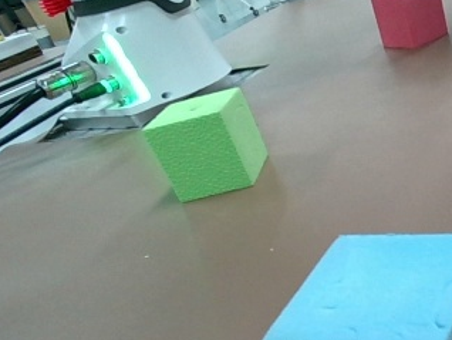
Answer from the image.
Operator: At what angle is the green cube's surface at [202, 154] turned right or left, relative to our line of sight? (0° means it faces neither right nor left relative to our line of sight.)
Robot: left by 19 deg
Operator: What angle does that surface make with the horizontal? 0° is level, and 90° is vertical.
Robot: 89 deg
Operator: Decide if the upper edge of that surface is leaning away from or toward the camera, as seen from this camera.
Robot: toward
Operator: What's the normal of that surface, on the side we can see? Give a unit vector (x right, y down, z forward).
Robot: [-0.26, 0.41, -0.87]
